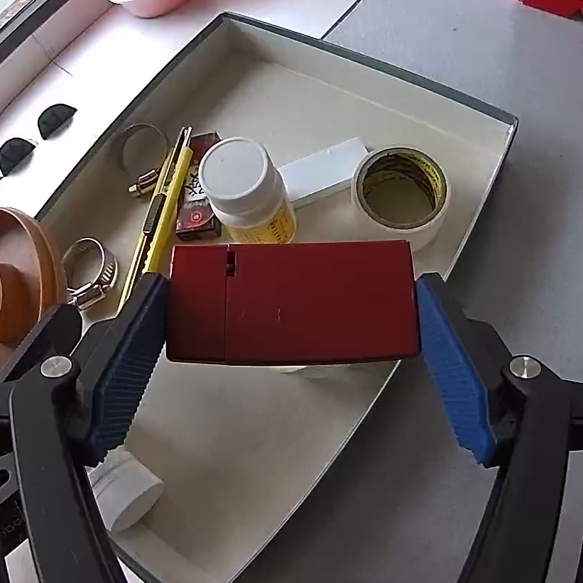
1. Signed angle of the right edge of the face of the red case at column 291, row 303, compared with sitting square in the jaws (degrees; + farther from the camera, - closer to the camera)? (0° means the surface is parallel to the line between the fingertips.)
-1
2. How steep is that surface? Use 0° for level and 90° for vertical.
8 degrees.
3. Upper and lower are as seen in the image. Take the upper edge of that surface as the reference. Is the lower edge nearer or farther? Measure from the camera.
Nearer.
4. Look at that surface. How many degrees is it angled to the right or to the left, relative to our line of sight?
1 degree left.
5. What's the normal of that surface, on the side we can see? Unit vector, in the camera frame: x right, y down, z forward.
[-0.02, -0.20, -0.98]
